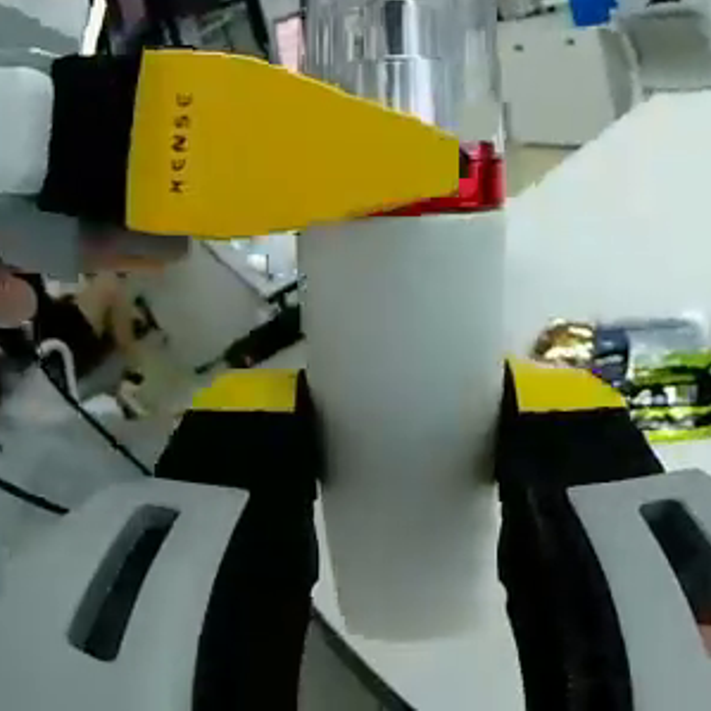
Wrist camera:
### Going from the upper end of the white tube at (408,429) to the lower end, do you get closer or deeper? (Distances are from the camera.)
deeper

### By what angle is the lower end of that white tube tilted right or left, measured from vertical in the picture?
1 deg right

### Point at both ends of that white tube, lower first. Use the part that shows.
(413,638) and (403,213)

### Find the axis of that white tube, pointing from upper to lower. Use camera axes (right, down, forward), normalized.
x=0.04, y=0.92, z=0.40

